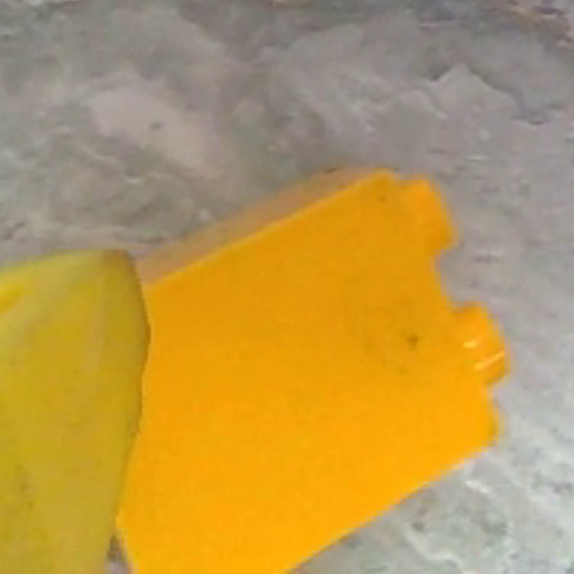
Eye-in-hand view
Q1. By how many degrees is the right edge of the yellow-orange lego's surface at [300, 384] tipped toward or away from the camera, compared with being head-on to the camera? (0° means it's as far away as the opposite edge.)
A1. 8° away

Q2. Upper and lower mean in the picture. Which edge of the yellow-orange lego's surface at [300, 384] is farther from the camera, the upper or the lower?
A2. lower

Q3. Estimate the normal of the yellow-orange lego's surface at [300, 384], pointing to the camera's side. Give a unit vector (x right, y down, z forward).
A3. x=0.12, y=0.11, z=-0.99

